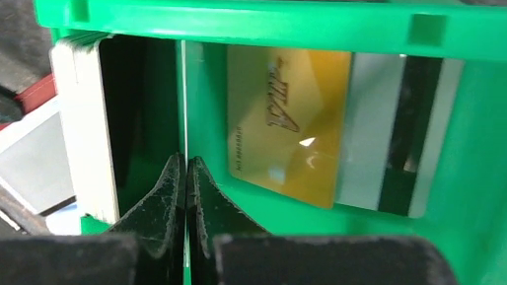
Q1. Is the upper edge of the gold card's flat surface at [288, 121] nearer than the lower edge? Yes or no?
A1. Yes.

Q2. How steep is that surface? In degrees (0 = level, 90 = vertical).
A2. 5 degrees.

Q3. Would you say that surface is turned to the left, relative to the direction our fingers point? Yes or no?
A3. Yes.

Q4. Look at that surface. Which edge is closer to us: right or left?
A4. The right edge.

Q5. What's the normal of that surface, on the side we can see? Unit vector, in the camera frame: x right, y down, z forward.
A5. (-0.34, 0.44, -0.83)

